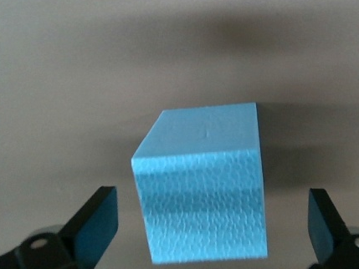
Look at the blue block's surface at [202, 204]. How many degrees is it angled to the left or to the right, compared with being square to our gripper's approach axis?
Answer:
to the left by 2 degrees
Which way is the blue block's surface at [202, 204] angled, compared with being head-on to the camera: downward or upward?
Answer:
downward
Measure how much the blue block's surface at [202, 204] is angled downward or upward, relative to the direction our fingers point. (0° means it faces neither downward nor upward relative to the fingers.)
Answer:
downward by 8 degrees
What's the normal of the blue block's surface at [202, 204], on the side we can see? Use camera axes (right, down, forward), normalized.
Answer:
(-0.19, 0.40, -0.90)
